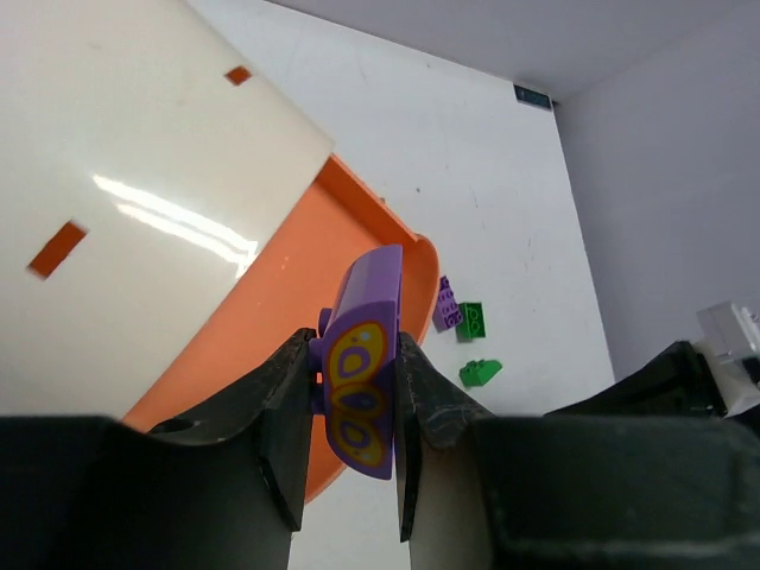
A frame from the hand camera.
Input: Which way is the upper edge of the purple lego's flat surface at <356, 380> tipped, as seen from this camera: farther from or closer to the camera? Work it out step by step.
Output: Normal (right, down, forward): (-0.12, 0.27, -0.95)
Result: closer to the camera
